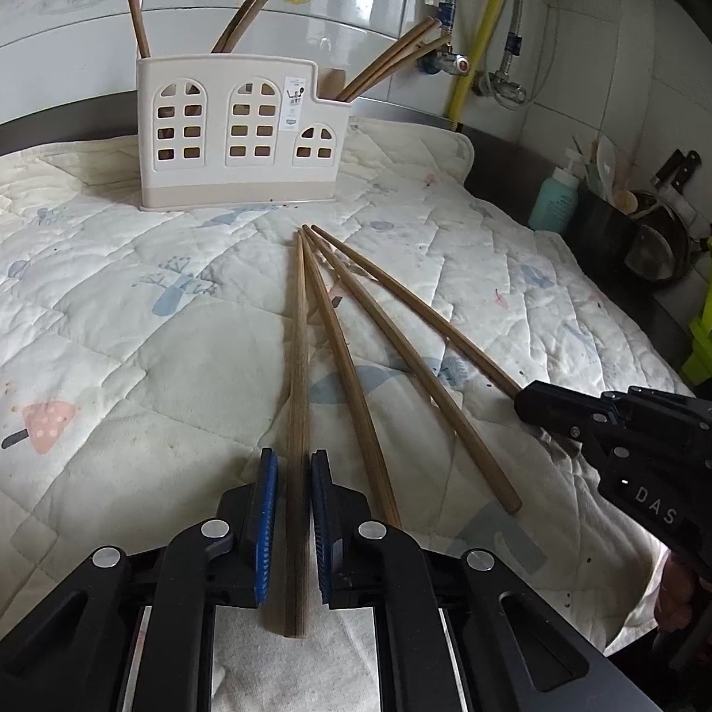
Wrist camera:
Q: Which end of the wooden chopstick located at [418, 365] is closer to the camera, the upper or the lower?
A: The lower end
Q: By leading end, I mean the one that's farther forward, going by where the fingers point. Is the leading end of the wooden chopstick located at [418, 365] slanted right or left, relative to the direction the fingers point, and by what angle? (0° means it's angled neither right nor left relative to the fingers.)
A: Left by 25°
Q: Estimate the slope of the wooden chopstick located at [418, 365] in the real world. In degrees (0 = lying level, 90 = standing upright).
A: 0°
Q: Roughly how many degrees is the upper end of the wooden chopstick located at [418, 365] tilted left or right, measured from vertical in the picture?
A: Left by 37°
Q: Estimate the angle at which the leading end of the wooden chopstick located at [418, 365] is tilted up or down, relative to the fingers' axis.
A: Up by 34°
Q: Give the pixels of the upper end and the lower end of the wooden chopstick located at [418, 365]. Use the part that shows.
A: [304, 228] and [516, 511]
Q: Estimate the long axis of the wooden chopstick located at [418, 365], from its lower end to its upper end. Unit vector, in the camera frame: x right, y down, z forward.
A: x=-0.46, y=-0.69, z=0.57
